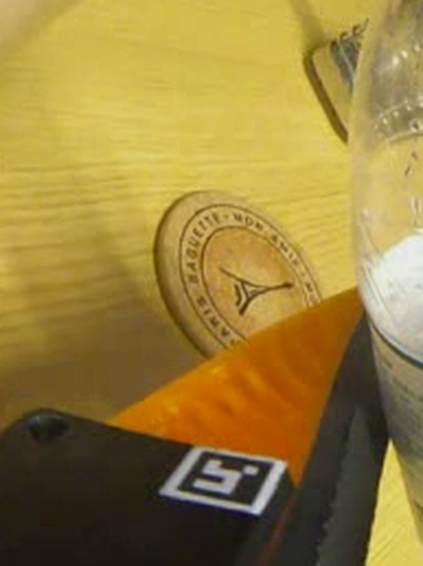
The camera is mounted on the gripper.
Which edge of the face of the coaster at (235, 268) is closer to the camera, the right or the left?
The left edge.

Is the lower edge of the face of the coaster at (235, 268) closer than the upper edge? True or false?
True.

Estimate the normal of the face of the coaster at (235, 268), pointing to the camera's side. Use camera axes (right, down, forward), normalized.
(0.61, -0.39, -0.69)

